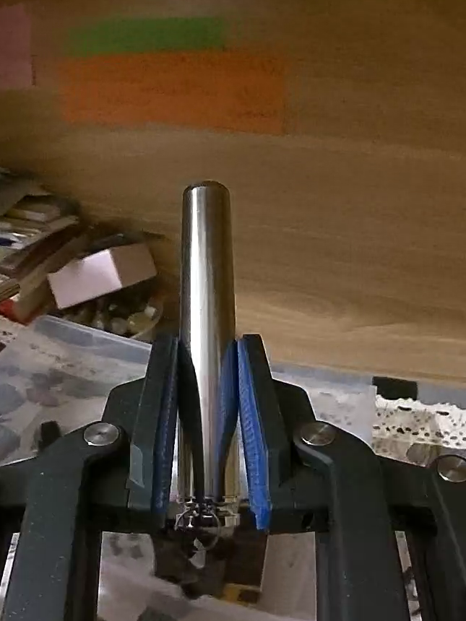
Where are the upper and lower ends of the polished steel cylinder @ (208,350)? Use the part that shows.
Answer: (206,182) and (209,517)
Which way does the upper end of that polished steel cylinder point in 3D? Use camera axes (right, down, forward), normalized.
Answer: (-0.04, -0.89, 0.45)
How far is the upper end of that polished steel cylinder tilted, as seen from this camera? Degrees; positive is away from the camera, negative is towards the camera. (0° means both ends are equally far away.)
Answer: 25
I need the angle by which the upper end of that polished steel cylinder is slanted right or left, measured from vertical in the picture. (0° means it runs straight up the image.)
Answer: 0°
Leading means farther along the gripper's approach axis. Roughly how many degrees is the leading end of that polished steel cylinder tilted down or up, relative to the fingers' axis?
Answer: Up by 39°
